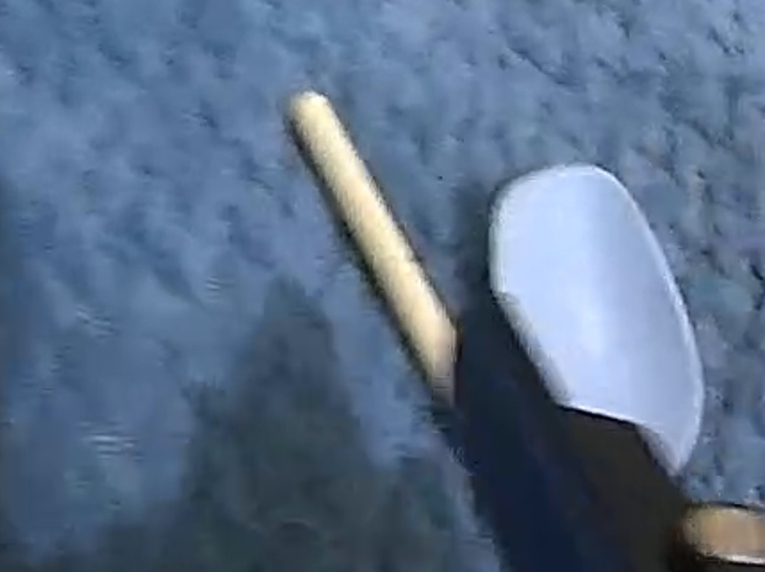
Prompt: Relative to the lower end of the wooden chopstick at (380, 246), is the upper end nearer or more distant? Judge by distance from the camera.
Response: More distant.

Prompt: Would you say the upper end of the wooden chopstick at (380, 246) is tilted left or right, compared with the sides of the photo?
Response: Left.

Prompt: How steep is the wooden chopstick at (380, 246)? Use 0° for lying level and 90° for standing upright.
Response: 0°.

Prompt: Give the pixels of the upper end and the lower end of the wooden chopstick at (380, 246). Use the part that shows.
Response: (297, 93) and (462, 398)

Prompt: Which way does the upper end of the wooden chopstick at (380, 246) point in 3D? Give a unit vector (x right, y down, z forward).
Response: [-0.47, -0.87, 0.16]

